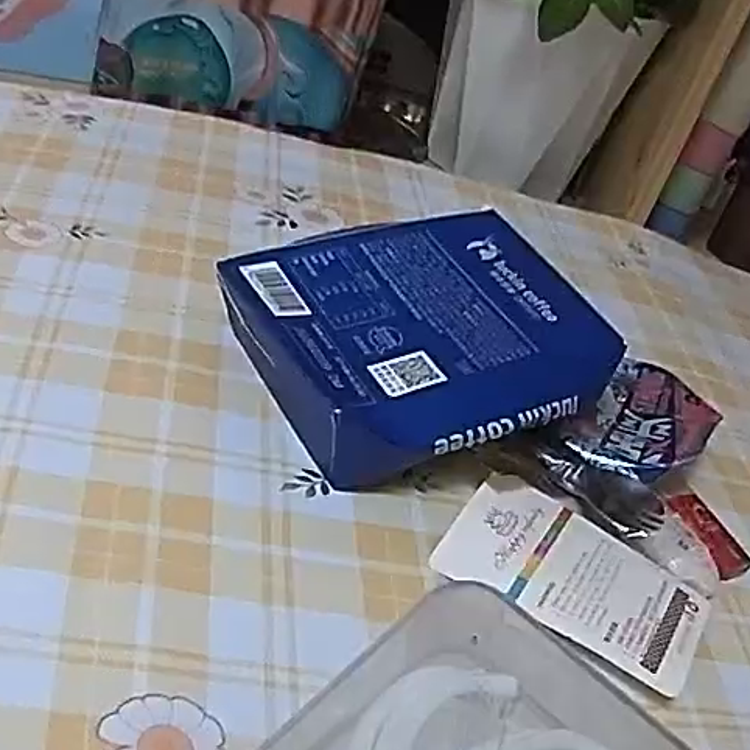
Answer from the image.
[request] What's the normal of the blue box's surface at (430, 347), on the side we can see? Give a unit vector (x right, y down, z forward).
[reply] (0.15, -0.70, -0.70)
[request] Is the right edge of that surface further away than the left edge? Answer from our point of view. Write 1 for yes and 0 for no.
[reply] 1
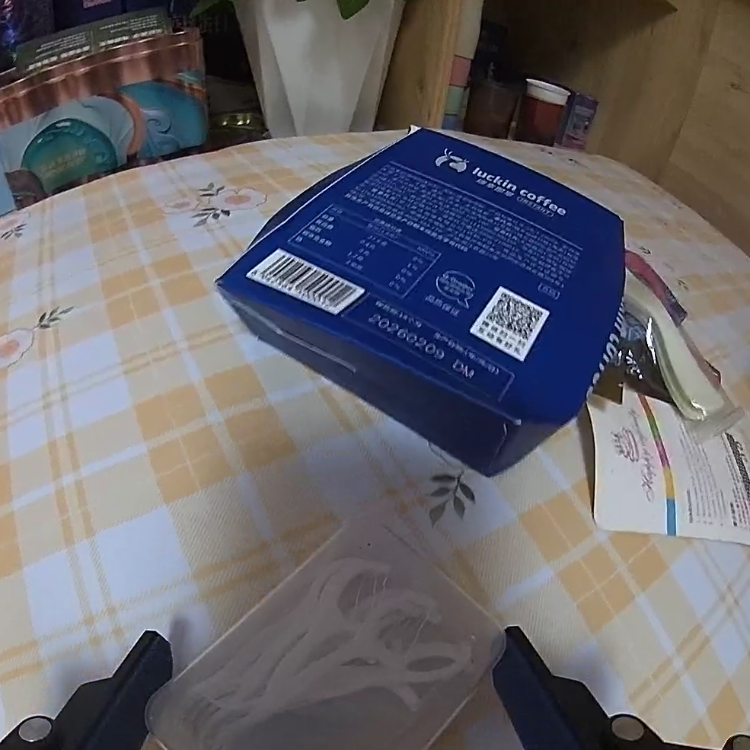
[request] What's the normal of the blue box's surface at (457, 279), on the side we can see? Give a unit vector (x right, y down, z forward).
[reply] (0.08, -0.54, -0.84)
